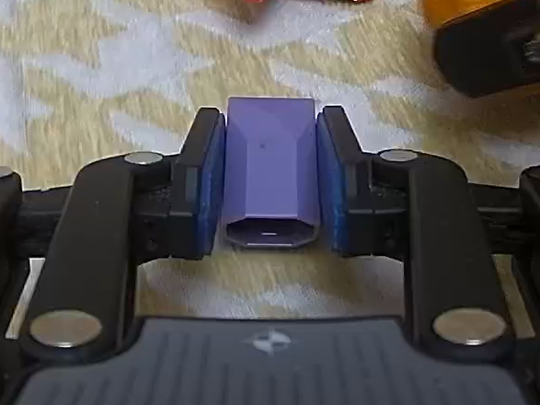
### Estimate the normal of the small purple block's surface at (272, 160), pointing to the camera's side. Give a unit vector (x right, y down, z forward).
(-0.01, -0.44, -0.90)

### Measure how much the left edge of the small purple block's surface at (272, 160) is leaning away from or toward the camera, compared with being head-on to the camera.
0 deg

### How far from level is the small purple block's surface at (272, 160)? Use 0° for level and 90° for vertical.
4 deg

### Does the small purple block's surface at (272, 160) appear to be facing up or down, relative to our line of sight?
up

